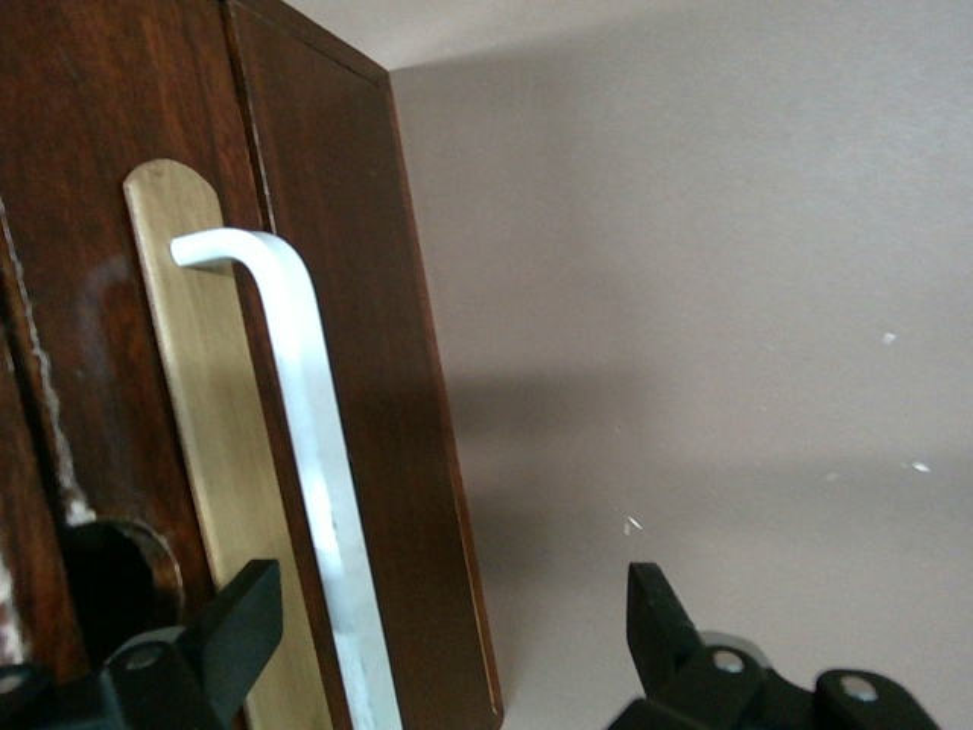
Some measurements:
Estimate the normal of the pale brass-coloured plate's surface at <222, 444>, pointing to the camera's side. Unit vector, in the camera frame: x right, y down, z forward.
x=0.92, y=-0.13, z=-0.38
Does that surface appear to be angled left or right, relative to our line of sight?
Right.
